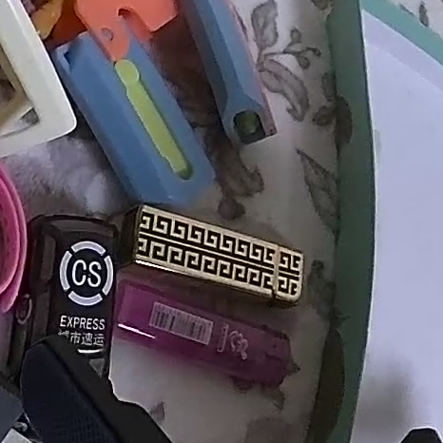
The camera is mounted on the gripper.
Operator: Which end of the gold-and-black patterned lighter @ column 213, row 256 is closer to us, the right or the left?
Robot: The left end
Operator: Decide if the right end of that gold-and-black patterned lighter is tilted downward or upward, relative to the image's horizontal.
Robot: Downward
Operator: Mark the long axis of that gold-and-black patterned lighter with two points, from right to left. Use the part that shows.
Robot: column 304, row 284 and column 120, row 228
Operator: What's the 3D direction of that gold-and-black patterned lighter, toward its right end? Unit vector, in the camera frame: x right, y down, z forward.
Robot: x=0.82, y=0.25, z=0.51
